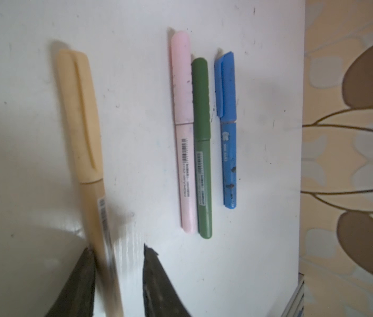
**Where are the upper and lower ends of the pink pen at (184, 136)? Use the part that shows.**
(179, 31) and (189, 233)

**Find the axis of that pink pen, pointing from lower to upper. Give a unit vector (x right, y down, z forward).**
(-0.05, -0.97, -0.22)

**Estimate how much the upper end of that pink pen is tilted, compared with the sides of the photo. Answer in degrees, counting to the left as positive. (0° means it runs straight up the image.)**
3

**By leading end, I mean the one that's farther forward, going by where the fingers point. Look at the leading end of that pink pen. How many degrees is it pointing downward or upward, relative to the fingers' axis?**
74° upward

